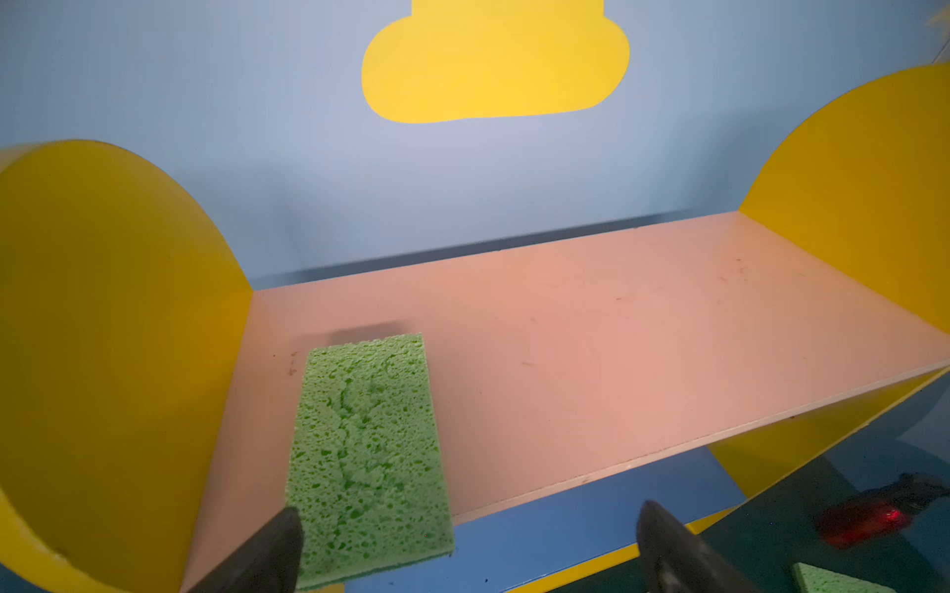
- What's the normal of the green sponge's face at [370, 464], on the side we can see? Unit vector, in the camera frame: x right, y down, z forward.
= [0.06, -0.76, -0.65]
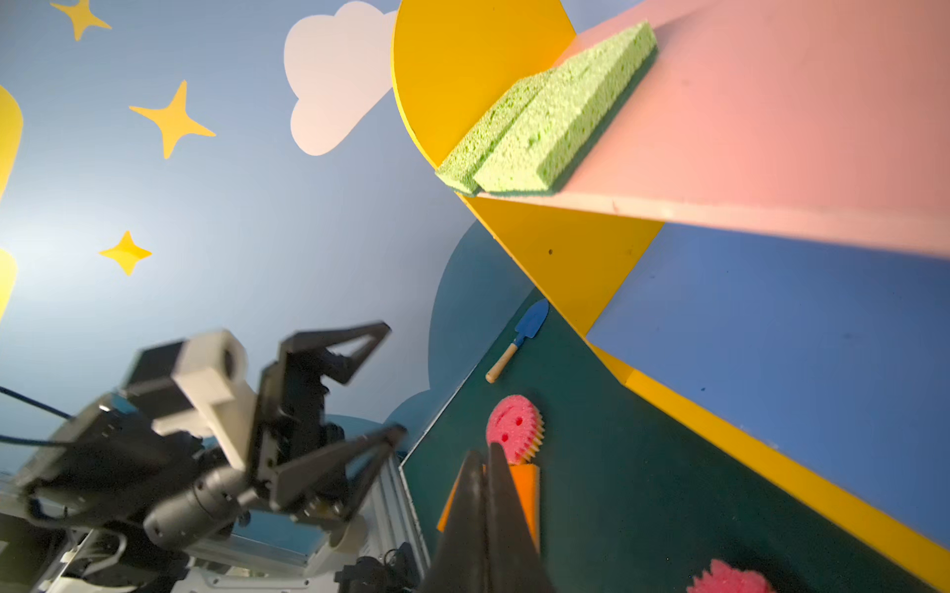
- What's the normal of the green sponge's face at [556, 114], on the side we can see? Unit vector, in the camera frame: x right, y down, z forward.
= [-0.65, -0.55, -0.53]
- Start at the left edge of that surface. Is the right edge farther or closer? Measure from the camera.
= closer
